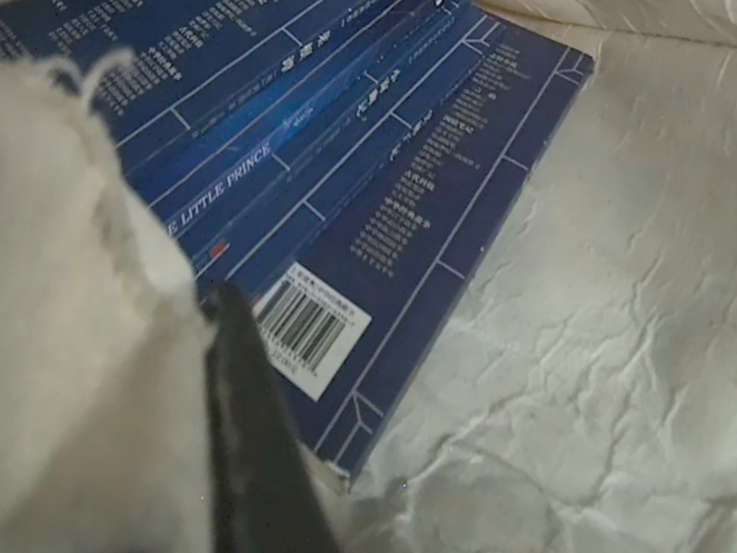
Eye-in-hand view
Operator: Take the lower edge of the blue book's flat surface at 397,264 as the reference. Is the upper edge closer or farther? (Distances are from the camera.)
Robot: Farther
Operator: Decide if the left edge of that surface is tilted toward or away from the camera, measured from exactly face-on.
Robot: Toward
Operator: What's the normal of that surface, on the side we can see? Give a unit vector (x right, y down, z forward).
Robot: [0.31, -0.38, -0.87]
